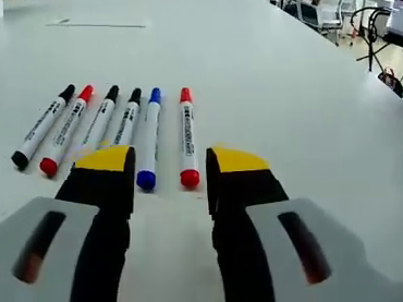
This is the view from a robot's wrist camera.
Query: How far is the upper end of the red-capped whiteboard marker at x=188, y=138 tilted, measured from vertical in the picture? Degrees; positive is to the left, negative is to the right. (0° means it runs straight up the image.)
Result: 2
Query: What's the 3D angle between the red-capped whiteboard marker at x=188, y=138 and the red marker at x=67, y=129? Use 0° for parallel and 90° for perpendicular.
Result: 3 deg
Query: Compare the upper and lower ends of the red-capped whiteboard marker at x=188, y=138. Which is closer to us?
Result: The lower end
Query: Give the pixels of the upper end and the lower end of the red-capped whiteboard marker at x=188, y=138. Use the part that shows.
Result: x=185, y=87 and x=189, y=188
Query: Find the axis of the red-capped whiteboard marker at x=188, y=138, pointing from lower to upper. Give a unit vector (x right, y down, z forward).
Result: x=-0.08, y=-0.73, z=0.68
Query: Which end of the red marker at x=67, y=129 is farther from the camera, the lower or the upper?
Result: The upper end
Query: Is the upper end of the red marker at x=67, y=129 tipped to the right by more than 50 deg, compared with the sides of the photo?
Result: No
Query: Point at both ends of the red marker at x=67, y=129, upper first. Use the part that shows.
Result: x=90, y=85 and x=45, y=174
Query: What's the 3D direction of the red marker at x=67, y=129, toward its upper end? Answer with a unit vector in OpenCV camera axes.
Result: x=-0.13, y=-0.73, z=0.67
